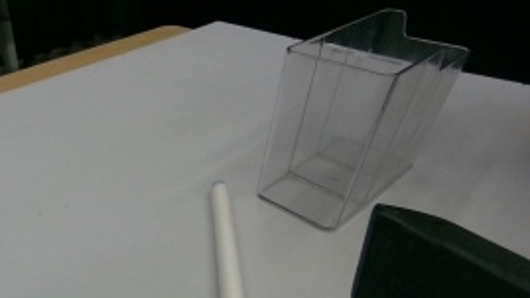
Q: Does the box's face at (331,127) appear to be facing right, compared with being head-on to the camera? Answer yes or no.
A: no
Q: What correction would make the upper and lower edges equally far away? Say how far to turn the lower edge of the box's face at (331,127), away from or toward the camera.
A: turn it toward the camera by 22°
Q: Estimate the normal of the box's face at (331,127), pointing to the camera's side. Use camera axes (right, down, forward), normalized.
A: x=-0.50, y=0.38, z=-0.78
